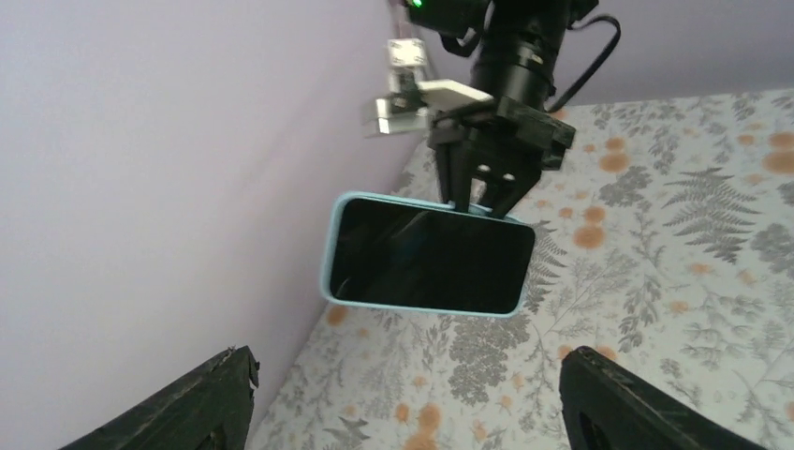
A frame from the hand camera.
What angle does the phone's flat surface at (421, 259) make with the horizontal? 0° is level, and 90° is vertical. 64 degrees
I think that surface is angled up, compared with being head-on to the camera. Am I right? no
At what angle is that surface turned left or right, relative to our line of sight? right by 19 degrees
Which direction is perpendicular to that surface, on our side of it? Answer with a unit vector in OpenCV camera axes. (0.26, 0.15, -0.95)
